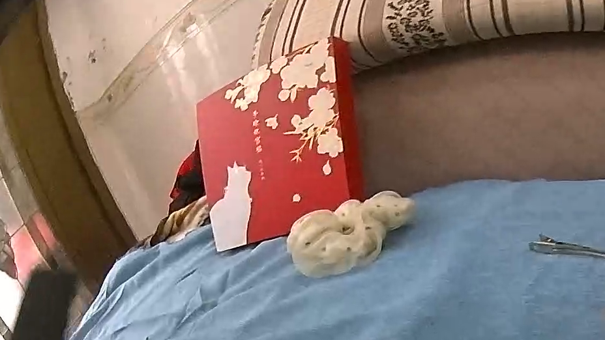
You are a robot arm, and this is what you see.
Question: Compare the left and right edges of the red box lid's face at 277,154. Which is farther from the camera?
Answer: Left

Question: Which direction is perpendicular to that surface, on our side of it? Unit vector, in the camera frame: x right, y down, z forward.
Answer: x=-0.58, y=0.04, z=-0.82

